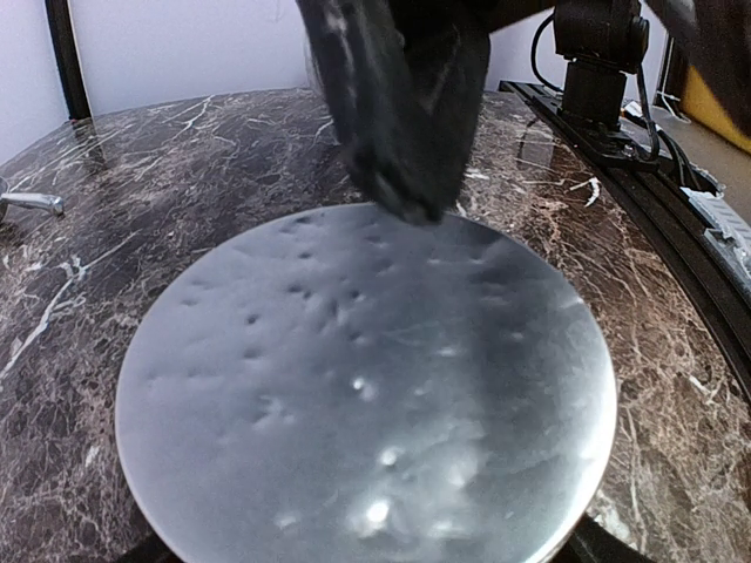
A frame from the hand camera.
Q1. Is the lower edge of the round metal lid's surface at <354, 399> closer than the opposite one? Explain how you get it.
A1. Normal (right, down, forward): x=-0.02, y=-0.73, z=-0.68
Result: yes

